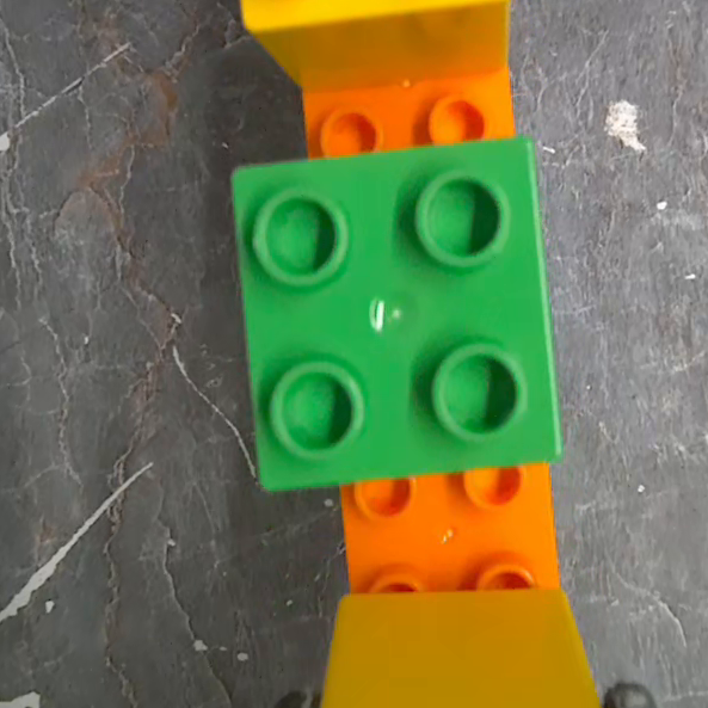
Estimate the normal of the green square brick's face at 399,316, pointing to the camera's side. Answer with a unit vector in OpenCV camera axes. [-0.16, 0.09, -0.98]
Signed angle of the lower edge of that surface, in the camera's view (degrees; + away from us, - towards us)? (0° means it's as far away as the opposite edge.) 3
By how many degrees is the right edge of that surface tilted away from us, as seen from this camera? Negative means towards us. -6
